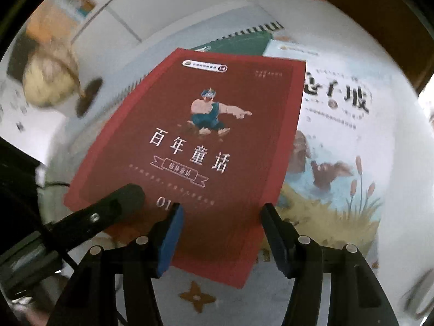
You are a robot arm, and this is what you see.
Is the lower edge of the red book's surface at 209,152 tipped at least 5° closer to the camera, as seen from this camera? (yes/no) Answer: yes
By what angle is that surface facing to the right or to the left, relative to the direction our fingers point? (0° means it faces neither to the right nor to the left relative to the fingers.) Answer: left by 6°
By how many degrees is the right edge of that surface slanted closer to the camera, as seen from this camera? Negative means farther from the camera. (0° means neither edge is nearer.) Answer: 9
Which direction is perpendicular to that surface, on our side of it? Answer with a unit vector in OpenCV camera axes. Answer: x=-0.10, y=-0.27, z=-0.96
